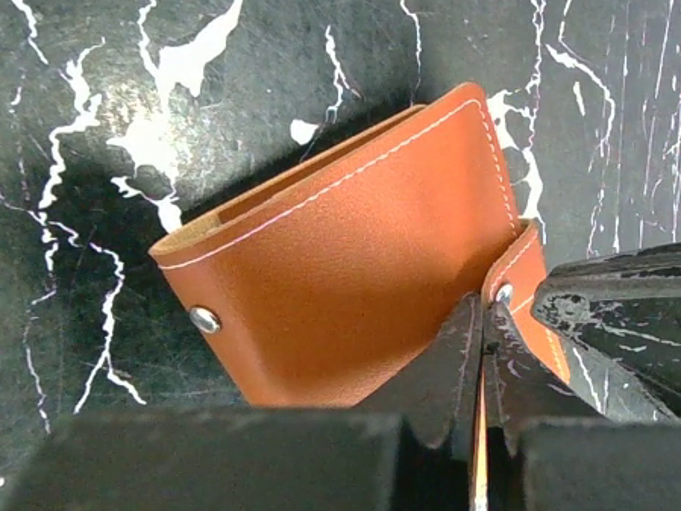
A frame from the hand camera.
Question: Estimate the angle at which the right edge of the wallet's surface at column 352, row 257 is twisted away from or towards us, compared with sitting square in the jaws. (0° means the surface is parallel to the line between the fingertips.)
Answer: Away by 43°.

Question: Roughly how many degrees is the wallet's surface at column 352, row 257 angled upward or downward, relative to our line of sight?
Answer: Down by 14°.

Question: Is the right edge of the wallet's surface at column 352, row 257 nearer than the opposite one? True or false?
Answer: False.

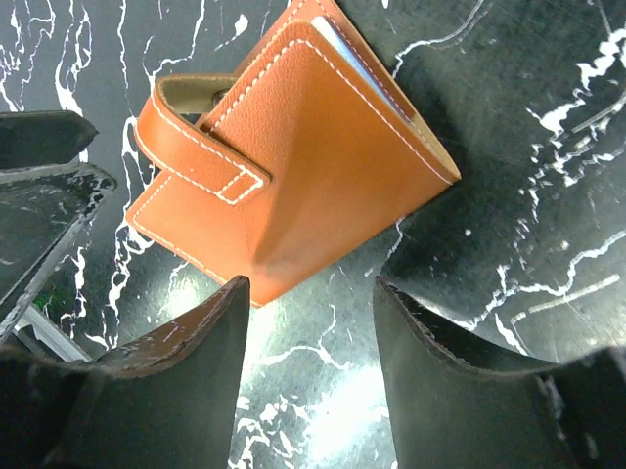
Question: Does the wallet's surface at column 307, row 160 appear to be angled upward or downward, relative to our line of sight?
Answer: Down.

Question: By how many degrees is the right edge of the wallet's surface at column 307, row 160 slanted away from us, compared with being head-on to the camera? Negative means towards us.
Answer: -4

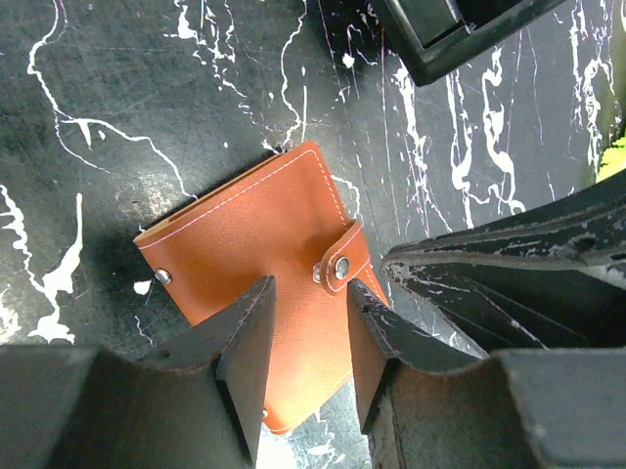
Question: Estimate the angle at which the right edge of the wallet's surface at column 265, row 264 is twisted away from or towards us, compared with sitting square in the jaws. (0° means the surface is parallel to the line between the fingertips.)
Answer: Away by 28°.

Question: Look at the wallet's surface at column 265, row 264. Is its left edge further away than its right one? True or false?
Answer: False.

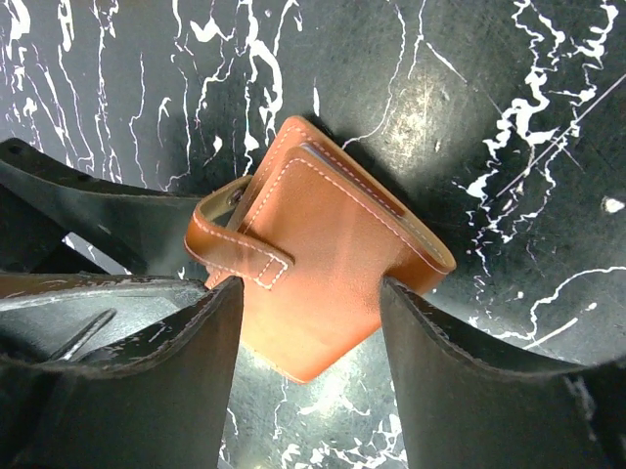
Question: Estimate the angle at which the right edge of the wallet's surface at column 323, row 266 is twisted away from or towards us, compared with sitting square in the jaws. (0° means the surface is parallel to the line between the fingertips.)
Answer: Towards by 17°.

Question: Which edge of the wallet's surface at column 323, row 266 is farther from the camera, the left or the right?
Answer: Left.

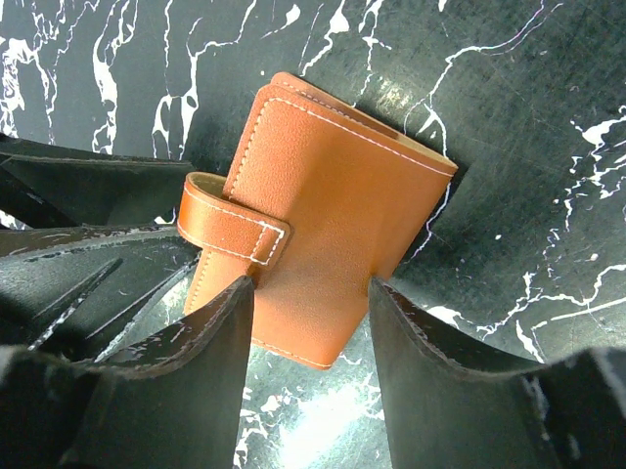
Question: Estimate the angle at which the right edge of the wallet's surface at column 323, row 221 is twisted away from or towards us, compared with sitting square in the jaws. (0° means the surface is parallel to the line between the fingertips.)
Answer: 0°.

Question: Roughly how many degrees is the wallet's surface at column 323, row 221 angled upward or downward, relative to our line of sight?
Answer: Down by 27°.

